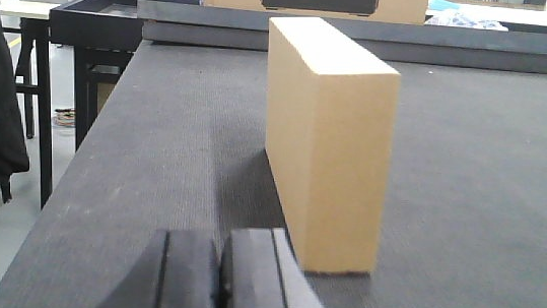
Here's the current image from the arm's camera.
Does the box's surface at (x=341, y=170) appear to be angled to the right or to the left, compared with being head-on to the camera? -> To the right
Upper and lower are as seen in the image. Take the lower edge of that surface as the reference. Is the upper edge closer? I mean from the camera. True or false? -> True
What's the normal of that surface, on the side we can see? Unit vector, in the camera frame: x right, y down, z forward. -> x=0.08, y=0.34, z=-0.94
